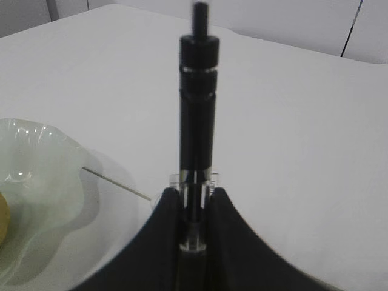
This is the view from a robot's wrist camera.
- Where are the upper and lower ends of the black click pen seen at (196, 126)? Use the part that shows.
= (201, 0) and (192, 250)
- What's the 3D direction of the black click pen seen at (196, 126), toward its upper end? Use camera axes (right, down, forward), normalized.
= x=0.03, y=-0.87, z=-0.48
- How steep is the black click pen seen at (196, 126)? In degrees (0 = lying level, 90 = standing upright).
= 79 degrees
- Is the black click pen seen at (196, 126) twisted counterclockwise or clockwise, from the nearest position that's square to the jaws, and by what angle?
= clockwise by 1 degree
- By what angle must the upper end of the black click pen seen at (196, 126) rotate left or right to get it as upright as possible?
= turn it right by 1 degree
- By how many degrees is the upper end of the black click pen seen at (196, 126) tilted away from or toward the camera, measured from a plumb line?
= away by 11 degrees
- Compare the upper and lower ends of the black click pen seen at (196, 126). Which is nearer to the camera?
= upper
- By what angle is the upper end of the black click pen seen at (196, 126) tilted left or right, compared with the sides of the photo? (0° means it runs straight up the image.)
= right by 2 degrees
